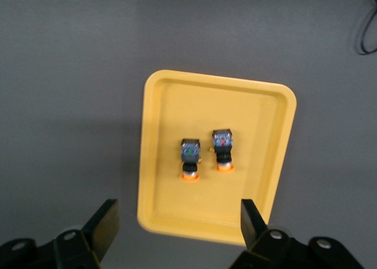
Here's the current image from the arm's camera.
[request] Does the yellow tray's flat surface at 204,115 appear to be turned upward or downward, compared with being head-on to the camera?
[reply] downward
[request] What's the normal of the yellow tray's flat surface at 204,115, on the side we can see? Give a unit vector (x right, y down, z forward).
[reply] [-0.07, 0.28, -0.96]
